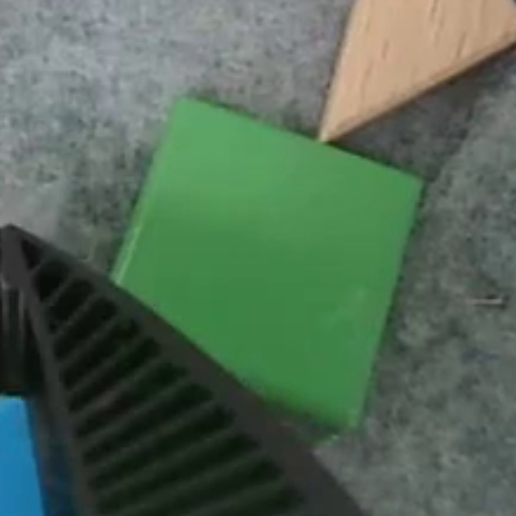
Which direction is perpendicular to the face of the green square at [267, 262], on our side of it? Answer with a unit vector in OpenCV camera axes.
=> x=0.19, y=-0.08, z=-0.98
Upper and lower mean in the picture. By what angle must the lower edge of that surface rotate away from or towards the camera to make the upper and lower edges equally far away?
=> turn it 5° away from the camera
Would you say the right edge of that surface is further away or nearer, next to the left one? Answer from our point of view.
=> further away
